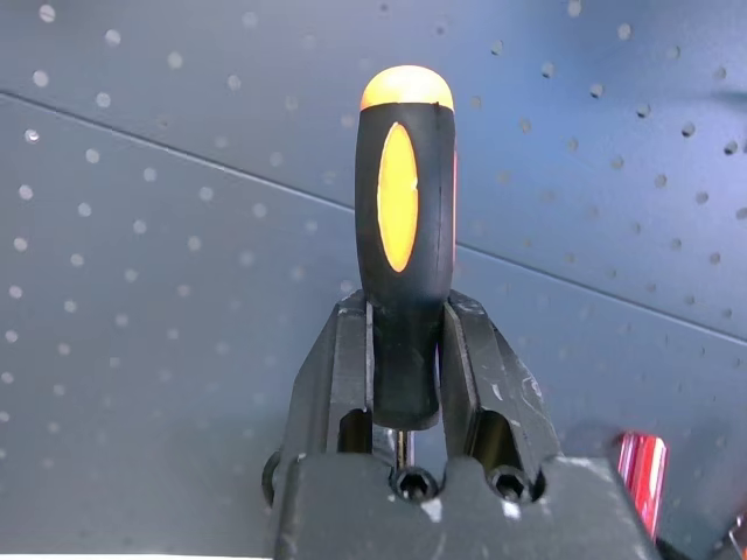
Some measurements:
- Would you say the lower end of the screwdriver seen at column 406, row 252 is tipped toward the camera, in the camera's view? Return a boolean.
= False
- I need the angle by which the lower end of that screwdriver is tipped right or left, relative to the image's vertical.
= 0°
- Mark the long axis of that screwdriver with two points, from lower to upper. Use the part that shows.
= column 404, row 431 and column 407, row 66
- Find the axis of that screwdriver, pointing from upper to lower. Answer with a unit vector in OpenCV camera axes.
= [0.01, 0.98, 0.22]
